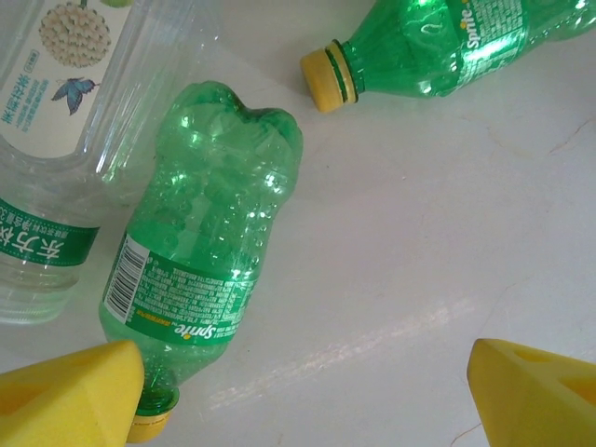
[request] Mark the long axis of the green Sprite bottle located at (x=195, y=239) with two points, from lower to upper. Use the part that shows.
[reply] (x=148, y=402) and (x=238, y=90)
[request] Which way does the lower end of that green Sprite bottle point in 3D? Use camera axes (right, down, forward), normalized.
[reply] x=-0.29, y=0.95, z=0.06
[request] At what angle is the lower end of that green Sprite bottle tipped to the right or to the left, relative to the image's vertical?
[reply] left by 16 deg
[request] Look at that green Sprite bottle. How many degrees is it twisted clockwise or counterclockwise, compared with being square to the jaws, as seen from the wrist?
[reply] CW by 19 deg
